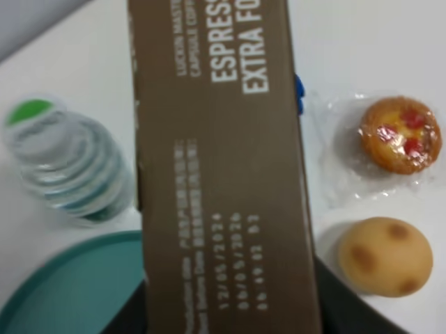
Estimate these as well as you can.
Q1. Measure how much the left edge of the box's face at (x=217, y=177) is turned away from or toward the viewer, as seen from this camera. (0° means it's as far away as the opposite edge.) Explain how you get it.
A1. Normal (right, down, forward): [-0.03, -0.08, -1.00]
Result: 2° away

